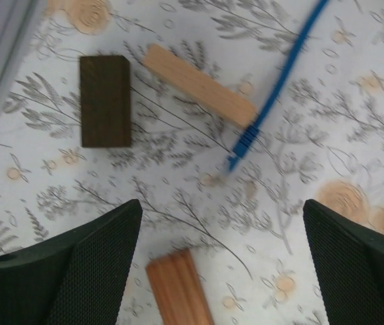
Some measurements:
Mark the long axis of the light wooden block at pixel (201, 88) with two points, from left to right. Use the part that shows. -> (146, 52) and (252, 122)
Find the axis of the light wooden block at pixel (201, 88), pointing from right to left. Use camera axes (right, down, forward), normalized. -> [-0.83, -0.55, 0.08]
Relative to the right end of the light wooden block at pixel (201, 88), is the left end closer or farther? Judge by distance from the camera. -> farther
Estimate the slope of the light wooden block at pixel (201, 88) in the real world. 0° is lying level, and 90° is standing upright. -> 0 deg
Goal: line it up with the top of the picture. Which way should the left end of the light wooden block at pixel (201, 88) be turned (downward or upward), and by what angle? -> turn it downward by 33 deg
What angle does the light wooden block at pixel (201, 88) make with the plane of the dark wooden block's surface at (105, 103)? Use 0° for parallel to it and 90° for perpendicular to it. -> 3 deg
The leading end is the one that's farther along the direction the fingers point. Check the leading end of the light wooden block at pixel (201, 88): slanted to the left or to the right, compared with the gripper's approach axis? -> to the left
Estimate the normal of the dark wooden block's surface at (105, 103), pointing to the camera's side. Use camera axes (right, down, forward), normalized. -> [-0.06, 0.03, -1.00]
